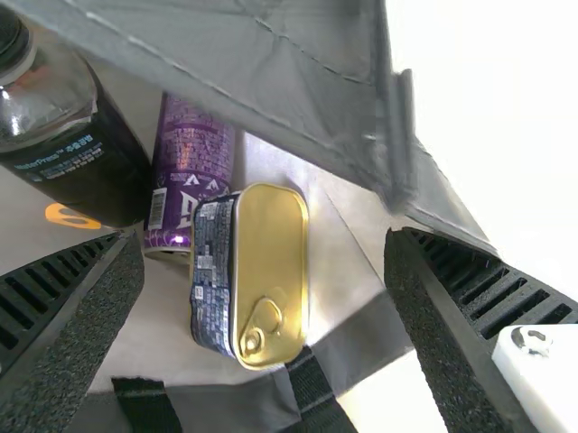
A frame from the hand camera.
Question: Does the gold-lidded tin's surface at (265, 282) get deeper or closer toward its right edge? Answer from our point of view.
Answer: deeper

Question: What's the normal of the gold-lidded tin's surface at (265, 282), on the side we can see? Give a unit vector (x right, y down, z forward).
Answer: [0.75, -0.15, -0.64]

